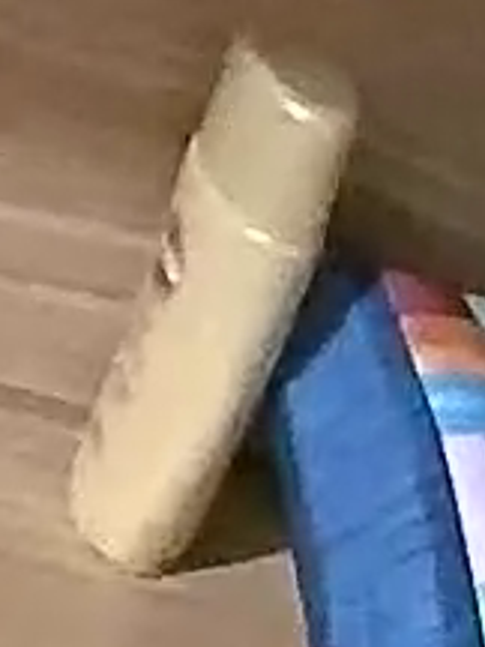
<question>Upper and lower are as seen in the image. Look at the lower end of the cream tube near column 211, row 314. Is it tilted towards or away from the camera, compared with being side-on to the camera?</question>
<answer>away from the camera</answer>
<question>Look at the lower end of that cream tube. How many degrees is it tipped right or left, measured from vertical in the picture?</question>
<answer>21 degrees left</answer>
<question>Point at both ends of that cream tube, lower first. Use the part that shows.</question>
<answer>column 105, row 567 and column 302, row 56</answer>
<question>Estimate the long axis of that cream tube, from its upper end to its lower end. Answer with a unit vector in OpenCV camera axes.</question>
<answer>(-0.36, 0.82, 0.45)</answer>
